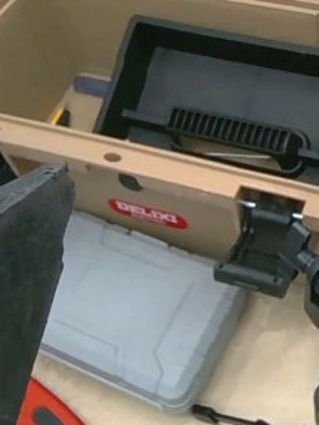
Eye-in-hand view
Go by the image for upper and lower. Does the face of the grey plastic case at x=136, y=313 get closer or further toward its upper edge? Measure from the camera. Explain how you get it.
Normal (right, down, forward): (-0.18, -0.56, -0.81)
Result: Further
